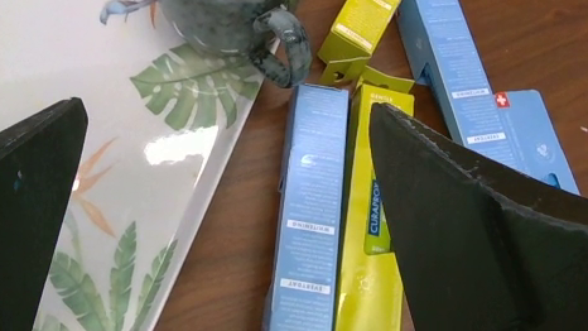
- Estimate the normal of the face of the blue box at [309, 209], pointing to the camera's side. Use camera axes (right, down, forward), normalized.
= [0.16, -0.20, -0.97]
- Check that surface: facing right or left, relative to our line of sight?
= Right.
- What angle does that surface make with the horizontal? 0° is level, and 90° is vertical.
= 4 degrees.
